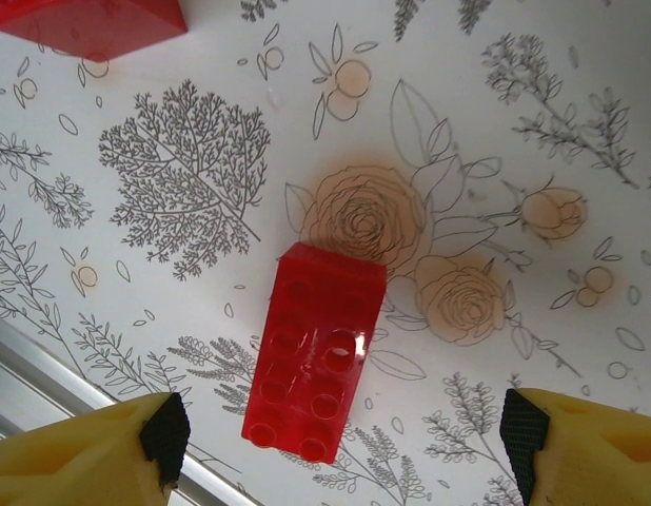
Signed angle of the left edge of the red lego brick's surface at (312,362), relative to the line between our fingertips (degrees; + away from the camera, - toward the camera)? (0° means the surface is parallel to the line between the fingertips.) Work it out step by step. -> Normal (right, down, forward): (-0.15, 0.23, -0.96)
Line between the fingertips: (1.00, -0.02, -0.04)
Result: 7
